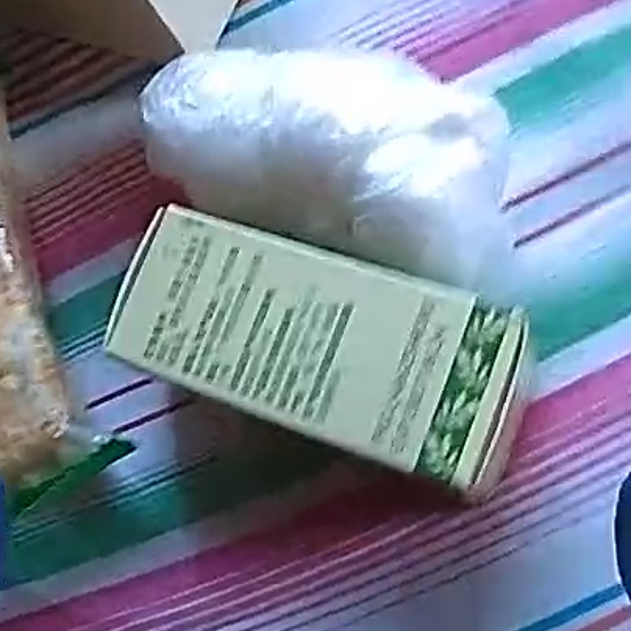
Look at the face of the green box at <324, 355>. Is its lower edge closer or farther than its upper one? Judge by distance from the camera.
Closer.
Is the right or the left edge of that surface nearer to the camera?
Right.
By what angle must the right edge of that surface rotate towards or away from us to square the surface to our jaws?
Turn it 16 degrees away from us.
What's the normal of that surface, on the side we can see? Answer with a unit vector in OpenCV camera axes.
(-0.27, -0.23, -0.94)
